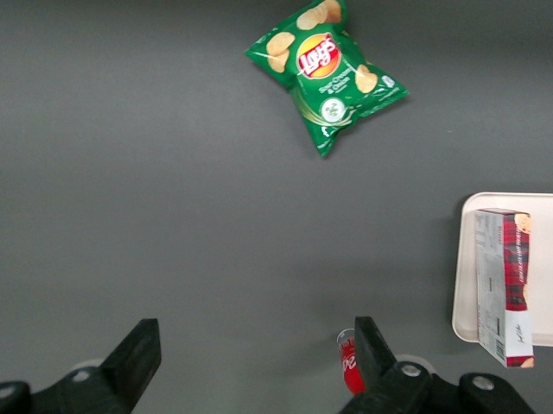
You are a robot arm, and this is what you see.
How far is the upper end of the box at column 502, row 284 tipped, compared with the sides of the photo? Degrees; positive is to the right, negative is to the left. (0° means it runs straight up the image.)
-2

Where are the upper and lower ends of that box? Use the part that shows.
column 500, row 208 and column 505, row 366

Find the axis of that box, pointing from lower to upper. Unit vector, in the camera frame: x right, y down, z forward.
(-0.04, -1.00, -0.01)

